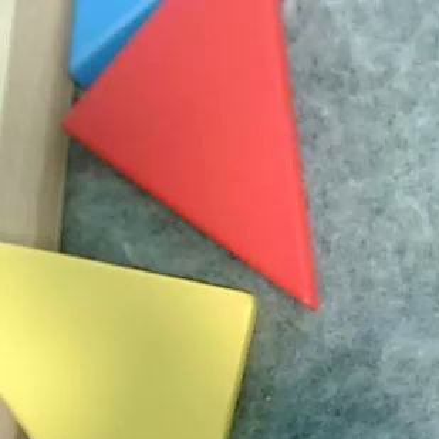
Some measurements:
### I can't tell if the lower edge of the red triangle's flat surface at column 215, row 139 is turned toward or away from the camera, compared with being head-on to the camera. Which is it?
Toward.

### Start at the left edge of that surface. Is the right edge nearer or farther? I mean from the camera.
Nearer.

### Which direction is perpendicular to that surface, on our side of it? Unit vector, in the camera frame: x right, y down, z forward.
(-0.38, -0.27, -0.88)

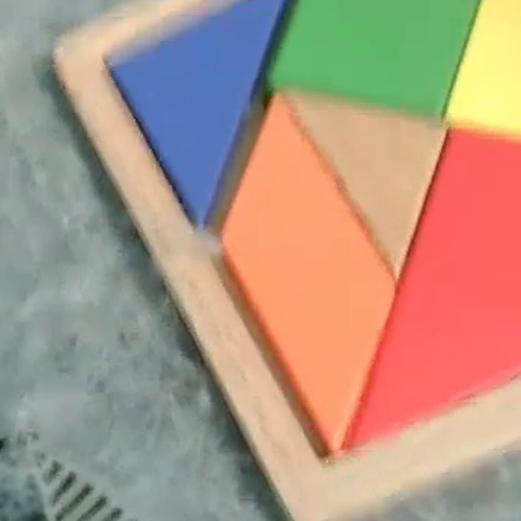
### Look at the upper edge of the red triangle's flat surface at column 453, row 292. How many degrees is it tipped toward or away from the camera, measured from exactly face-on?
Away by 19°.

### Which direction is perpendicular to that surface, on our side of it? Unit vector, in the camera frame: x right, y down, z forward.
(0.04, -0.36, -0.93)

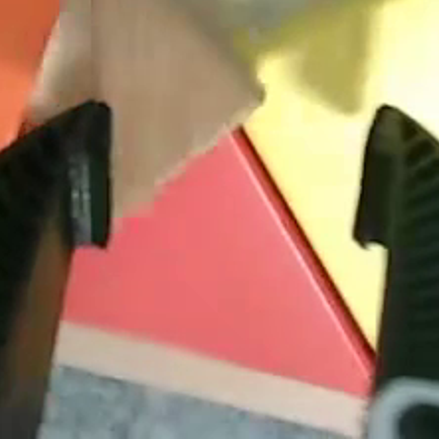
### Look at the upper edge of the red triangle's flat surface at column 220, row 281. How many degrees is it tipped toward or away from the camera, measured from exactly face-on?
Toward by 42°.

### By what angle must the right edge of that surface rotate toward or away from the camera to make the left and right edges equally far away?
Turn it away from the camera by 1°.

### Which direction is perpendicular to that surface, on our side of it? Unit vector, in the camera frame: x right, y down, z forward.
(-0.02, 0.62, -0.78)

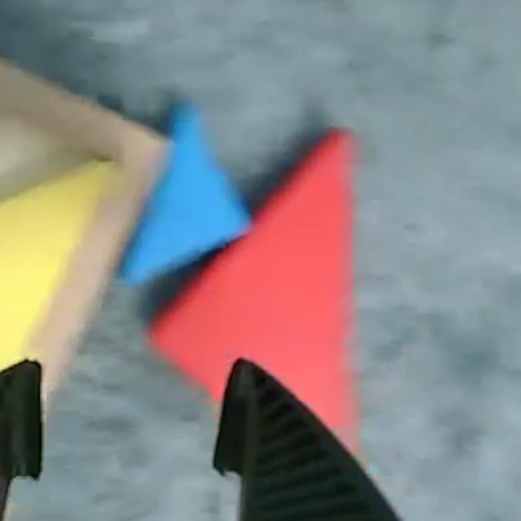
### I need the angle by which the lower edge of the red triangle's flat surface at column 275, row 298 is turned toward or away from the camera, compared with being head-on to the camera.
Away by 10°.

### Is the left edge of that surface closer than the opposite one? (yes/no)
Yes.

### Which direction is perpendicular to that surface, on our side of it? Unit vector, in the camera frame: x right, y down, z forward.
(0.22, 0.12, -0.97)

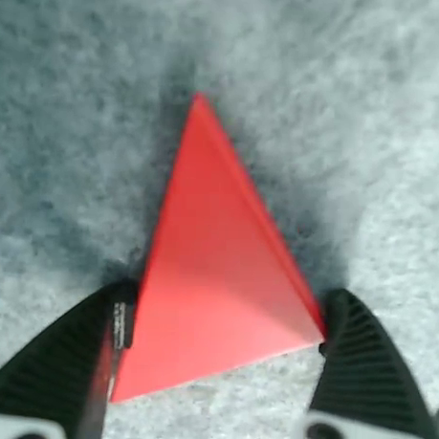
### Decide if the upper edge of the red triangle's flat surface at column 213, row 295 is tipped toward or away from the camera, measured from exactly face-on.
Toward.

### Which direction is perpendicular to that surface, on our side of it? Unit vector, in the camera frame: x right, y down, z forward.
(-0.03, 0.53, -0.85)

